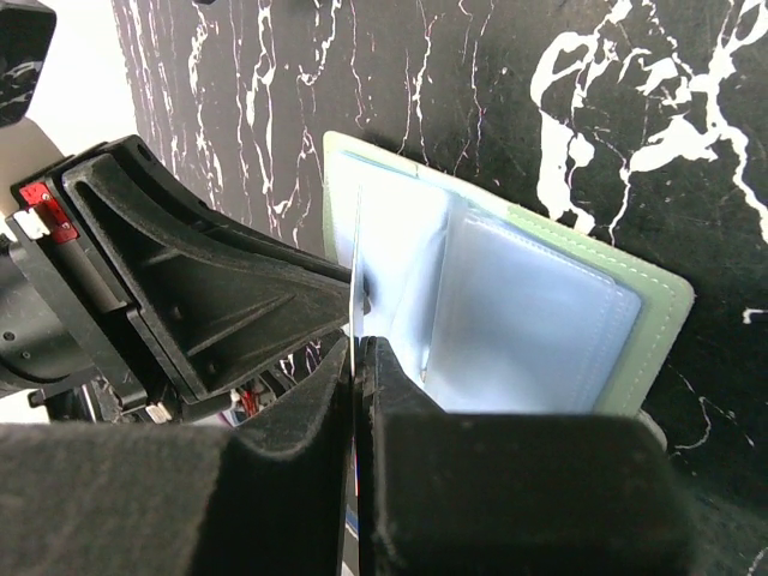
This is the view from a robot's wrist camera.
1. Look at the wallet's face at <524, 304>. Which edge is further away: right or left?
Left.
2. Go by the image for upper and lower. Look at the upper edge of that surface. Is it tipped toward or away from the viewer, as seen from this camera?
Toward.
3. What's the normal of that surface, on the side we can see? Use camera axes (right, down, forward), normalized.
[-0.80, 0.23, -0.56]
